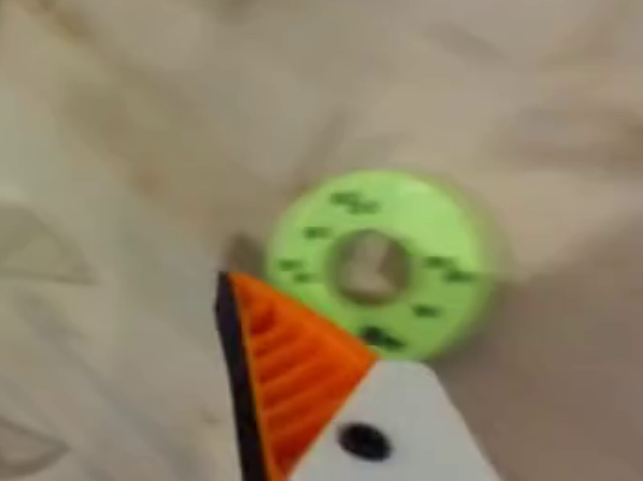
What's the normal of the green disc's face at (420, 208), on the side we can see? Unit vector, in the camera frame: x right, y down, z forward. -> (-0.27, 0.09, -0.96)
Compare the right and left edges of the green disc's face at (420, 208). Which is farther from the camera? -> The left edge
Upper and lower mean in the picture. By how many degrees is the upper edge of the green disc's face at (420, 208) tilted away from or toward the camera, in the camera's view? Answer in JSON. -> {"direction": "toward", "degrees": 3}
